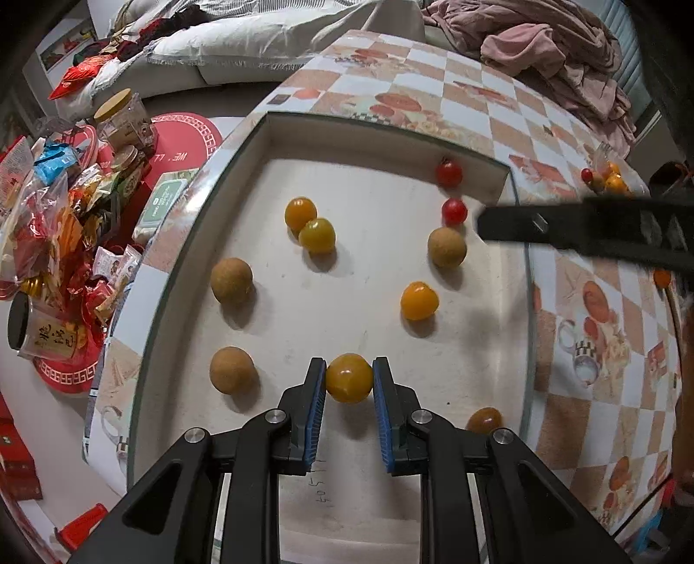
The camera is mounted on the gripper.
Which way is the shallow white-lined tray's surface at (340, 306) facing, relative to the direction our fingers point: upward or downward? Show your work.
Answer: Normal (right, down, forward): (0.06, -0.38, -0.92)
Fingers: (0.00, -0.21, 0.98)
Result: upward
